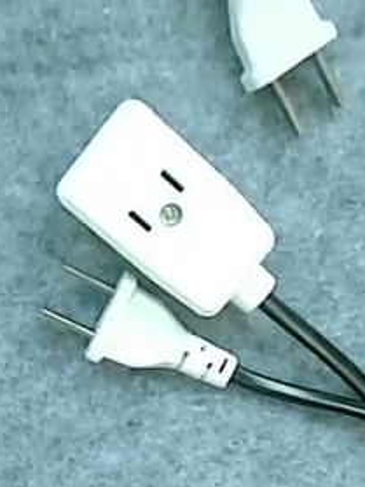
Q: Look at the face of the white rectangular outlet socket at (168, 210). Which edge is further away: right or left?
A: Right
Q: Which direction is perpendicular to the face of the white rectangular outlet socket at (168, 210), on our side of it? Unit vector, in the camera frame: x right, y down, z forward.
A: x=0.17, y=0.04, z=-0.99
